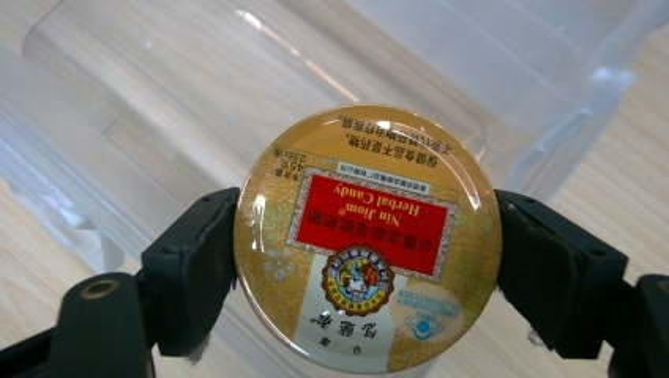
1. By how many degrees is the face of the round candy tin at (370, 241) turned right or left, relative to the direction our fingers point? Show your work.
Normal (right, down, forward): [0.00, -0.08, -1.00]
Fingers: [-0.01, -0.31, 0.95]
Result: left by 1 deg
